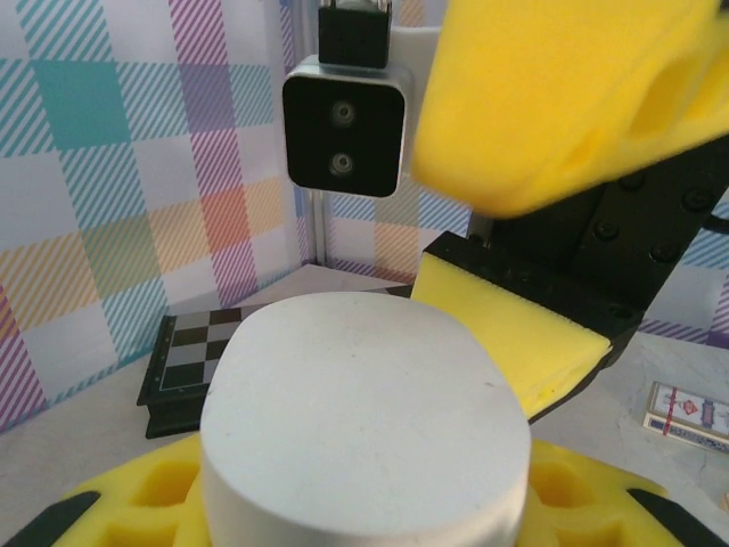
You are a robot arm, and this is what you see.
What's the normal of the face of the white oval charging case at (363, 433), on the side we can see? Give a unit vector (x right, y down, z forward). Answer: (0.07, -0.87, -0.49)
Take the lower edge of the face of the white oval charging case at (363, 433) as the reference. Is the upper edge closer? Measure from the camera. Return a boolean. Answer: False
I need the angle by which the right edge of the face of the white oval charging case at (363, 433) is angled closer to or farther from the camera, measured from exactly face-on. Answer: 6° farther.
